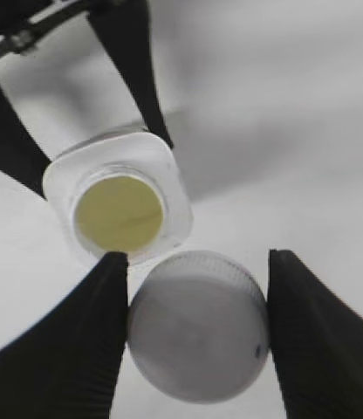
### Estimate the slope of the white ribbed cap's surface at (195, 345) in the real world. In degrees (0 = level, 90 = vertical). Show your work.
Normal (right, down, forward): [-0.17, 0.23, -0.96]
Up: [-0.03, 0.15, -0.99]
Result: 10°.

